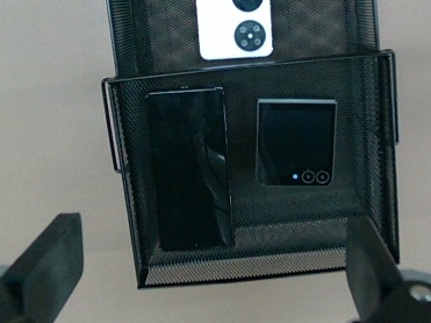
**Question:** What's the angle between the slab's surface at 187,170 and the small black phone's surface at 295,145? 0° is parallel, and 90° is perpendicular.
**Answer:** 2 deg

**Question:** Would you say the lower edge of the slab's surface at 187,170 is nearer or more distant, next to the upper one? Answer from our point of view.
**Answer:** More distant

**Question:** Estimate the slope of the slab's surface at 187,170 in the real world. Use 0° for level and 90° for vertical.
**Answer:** 1 deg

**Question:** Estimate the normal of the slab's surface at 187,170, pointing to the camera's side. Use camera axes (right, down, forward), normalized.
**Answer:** [-0.07, 0.33, -0.94]

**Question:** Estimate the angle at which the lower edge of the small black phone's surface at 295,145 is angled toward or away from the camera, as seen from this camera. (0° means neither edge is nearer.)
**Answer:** 19 deg away

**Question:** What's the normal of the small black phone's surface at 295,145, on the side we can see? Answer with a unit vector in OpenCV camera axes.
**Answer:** [-0.06, 0.36, -0.93]

